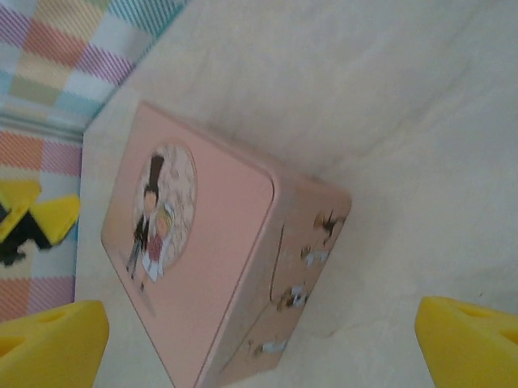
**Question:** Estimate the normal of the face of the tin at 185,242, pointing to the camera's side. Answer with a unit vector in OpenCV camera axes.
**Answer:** [-0.71, -0.13, -0.69]

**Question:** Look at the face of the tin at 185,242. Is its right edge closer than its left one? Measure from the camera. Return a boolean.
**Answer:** true

